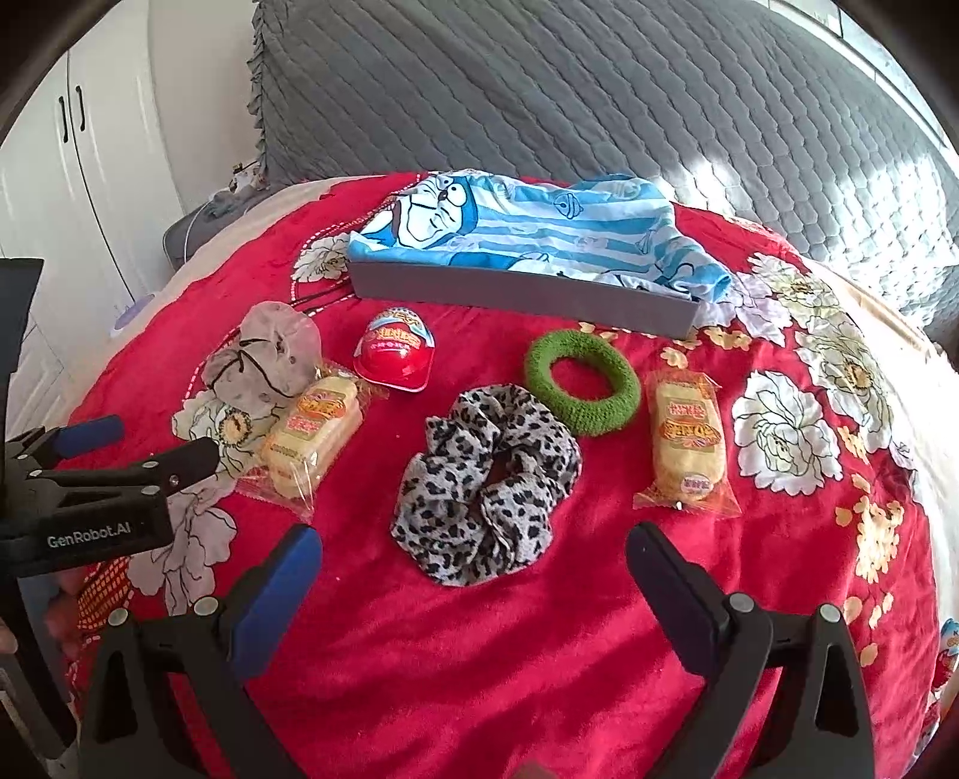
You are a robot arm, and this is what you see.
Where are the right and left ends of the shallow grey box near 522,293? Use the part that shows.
695,325 and 345,280
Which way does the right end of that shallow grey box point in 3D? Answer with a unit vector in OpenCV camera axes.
[0.97, 0.16, -0.20]
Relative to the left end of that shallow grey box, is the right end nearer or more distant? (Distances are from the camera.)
nearer
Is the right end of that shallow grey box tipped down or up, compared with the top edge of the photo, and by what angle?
down by 7°
